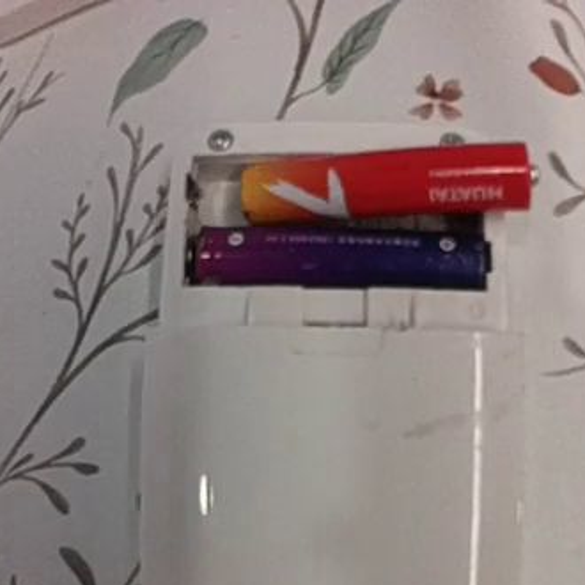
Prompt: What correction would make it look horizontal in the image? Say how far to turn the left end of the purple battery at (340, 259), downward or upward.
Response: 0 degrees

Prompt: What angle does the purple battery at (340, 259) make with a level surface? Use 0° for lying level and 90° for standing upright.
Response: 1 degree

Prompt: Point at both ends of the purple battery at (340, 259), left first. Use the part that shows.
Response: (192, 263) and (488, 261)

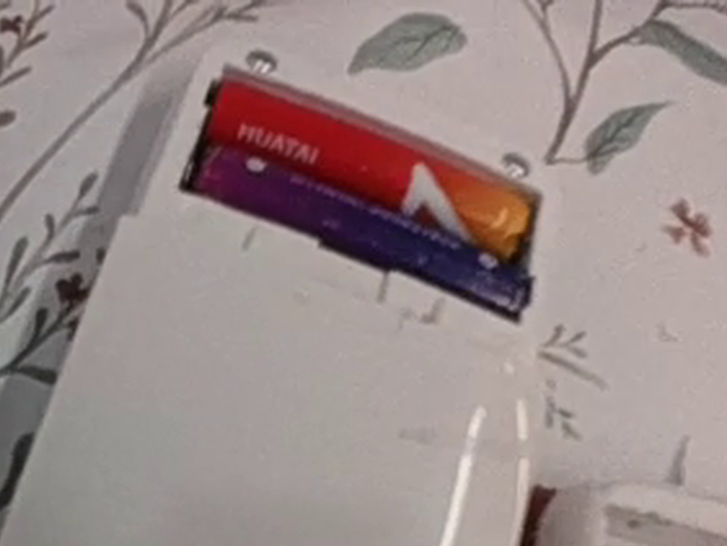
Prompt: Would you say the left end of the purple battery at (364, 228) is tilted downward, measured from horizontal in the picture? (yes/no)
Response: no

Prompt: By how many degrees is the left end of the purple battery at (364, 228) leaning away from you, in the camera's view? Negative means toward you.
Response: -7

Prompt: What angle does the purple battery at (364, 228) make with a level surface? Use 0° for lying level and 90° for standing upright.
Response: 1 degree

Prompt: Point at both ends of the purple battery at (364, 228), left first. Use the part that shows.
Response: (195, 166) and (528, 301)

